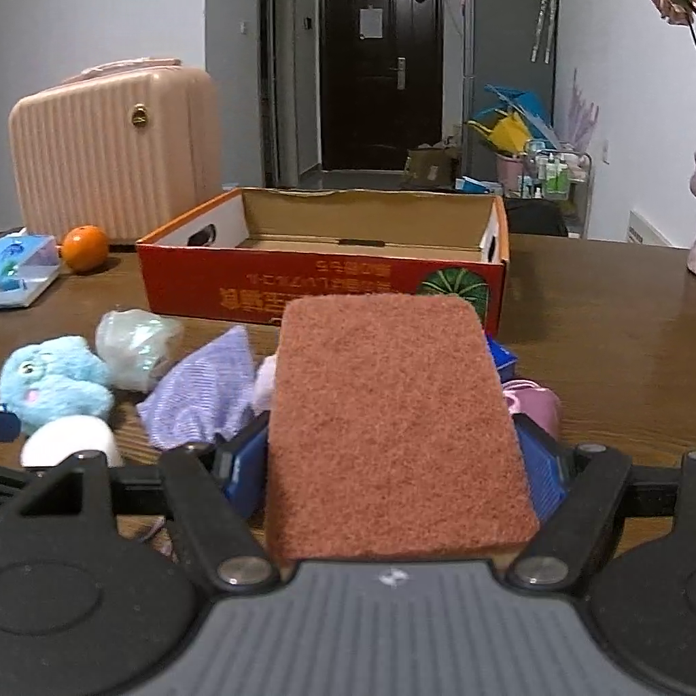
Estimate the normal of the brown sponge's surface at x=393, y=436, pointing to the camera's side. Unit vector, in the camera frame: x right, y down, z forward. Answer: x=-0.01, y=-0.72, z=-0.69
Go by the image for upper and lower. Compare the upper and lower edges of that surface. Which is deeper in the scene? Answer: upper
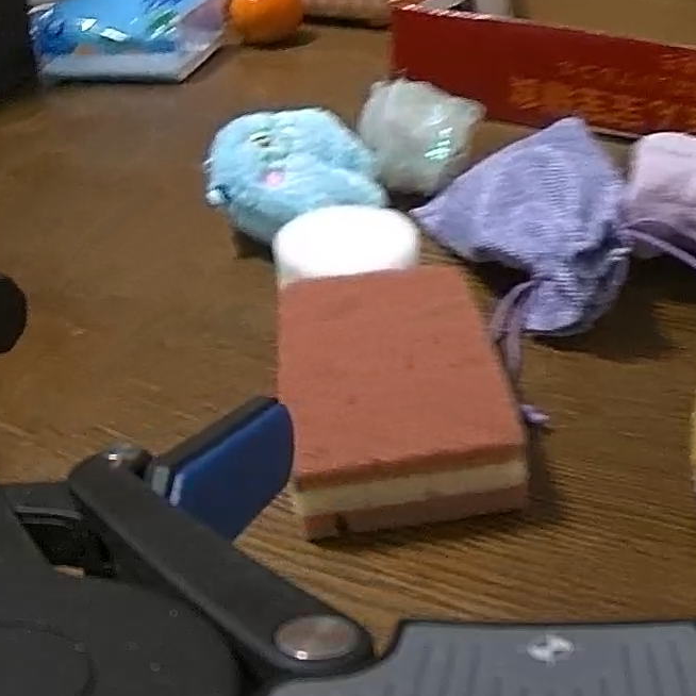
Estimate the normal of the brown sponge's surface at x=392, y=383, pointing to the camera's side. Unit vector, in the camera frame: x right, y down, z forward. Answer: x=-0.11, y=-0.78, z=-0.62
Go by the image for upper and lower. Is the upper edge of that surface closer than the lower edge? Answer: nope
